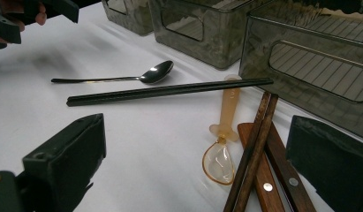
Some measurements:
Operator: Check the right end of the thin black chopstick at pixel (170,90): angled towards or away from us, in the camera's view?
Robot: towards
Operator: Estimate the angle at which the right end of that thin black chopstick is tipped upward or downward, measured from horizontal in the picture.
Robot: up by 6°
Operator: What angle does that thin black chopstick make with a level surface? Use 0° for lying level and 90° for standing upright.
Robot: 4°
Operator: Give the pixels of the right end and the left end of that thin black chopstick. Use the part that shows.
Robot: (273,79) and (67,101)
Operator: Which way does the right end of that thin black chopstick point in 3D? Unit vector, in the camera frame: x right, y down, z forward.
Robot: (0.99, -0.09, -0.14)
